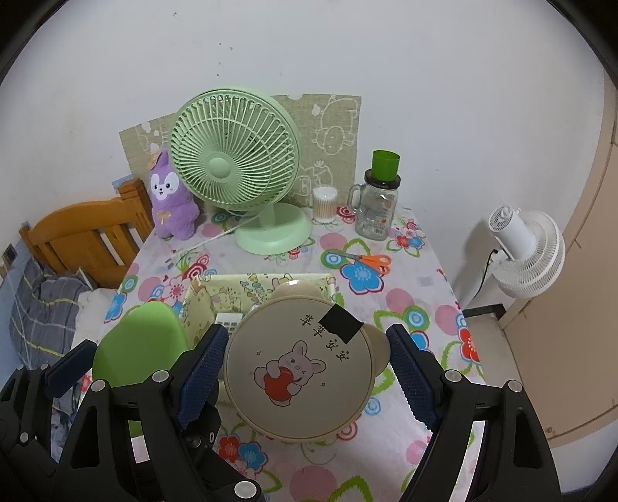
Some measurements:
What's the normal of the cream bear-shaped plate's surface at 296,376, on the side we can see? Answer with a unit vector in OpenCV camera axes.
x=-0.05, y=-0.47, z=-0.88
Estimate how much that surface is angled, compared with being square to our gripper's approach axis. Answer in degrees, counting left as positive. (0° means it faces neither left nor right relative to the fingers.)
4
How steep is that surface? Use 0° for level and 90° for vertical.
19 degrees
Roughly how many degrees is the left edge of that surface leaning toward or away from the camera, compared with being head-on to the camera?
away from the camera by 5 degrees
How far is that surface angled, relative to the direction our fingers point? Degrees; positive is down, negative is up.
-39
